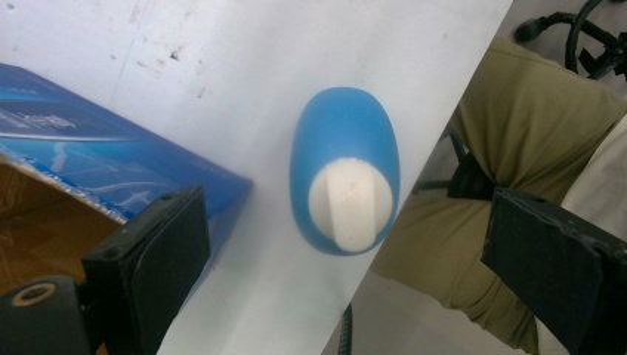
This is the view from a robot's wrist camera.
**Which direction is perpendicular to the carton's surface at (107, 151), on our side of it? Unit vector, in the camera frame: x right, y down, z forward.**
x=0.47, y=-0.87, z=-0.14

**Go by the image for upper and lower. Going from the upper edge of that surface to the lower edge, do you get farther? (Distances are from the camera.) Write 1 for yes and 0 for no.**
0

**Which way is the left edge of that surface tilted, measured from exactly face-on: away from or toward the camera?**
Toward the camera

